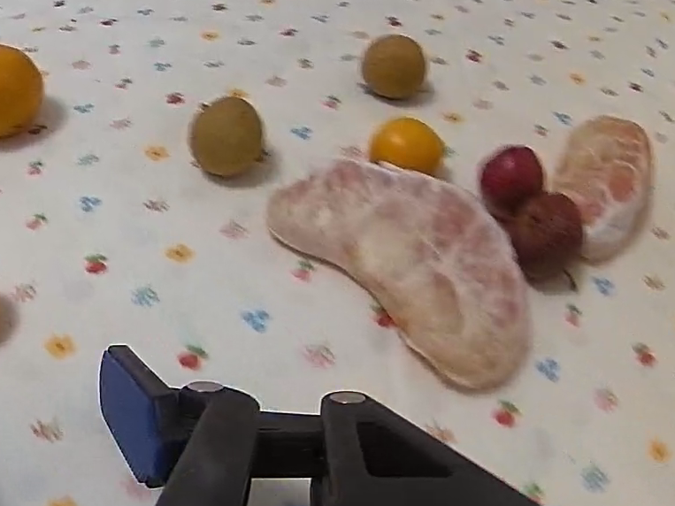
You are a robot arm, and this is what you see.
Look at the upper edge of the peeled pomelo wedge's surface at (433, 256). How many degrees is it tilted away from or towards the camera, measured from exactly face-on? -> away from the camera by 27 degrees
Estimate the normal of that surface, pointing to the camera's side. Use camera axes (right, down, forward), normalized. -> (-0.16, -0.45, -0.88)
